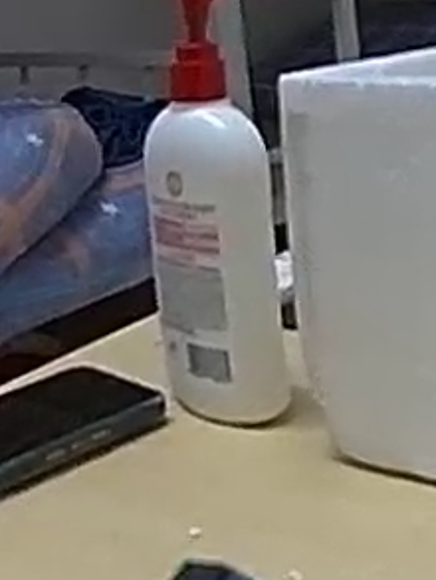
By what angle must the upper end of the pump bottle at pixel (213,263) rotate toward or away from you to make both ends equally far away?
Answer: Turn it 15 degrees away from me
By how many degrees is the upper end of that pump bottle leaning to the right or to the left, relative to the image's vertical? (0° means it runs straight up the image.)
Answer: 5 degrees left
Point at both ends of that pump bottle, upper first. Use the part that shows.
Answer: (202,96) and (231,430)
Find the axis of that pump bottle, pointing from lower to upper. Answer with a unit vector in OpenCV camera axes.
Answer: x=-0.09, y=-0.96, z=-0.27
